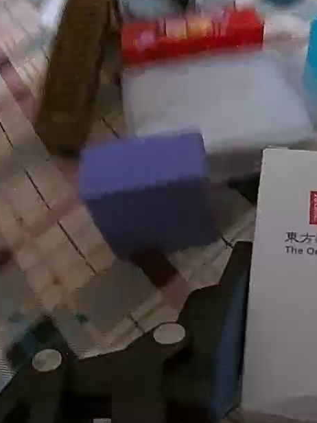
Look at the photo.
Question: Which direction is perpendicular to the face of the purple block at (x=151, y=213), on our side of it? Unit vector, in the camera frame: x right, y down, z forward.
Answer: x=0.09, y=0.82, z=-0.57

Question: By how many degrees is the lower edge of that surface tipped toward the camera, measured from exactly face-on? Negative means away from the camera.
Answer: -56

